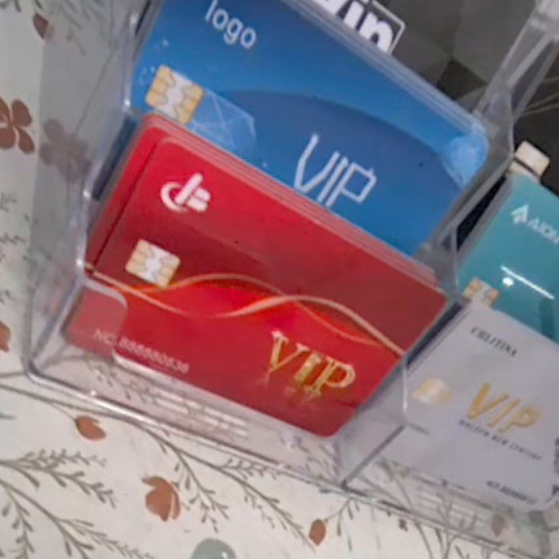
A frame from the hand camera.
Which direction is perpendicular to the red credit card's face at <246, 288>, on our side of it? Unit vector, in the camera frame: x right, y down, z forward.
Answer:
[0.18, 0.60, -0.78]
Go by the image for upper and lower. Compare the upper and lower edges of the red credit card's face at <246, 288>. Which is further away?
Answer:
the lower edge
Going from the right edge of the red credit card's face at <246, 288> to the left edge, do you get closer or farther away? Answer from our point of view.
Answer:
closer
